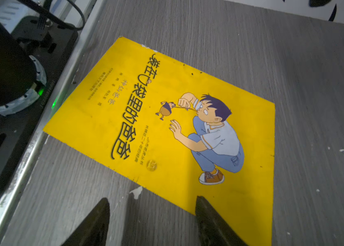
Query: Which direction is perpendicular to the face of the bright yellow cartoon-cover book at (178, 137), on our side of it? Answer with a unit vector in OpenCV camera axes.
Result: (0.21, -0.39, -0.90)
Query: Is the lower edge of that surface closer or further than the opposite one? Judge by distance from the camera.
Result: Closer
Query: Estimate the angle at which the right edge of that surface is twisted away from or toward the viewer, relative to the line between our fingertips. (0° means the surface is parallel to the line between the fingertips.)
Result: 5 degrees away
